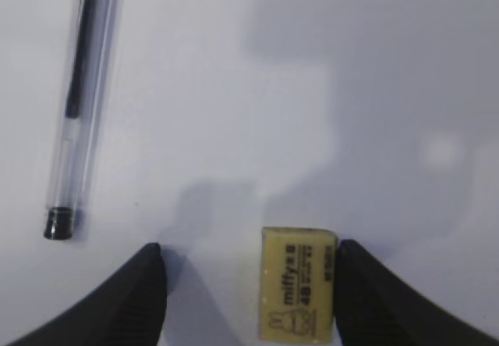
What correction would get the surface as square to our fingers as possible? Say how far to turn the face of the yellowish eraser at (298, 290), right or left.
Turn it 6° right.
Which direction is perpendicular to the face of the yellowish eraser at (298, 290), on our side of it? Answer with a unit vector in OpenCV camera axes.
[-0.07, 0.03, -1.00]
